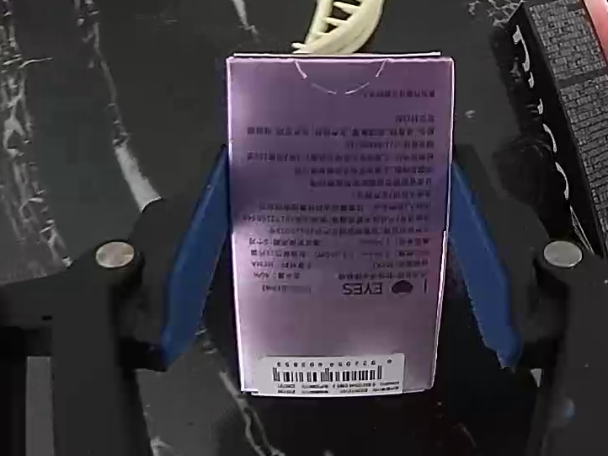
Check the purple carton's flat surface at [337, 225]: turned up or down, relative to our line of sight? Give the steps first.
Normal (right, down, forward): (-0.03, 0.34, -0.94)
Result: Down
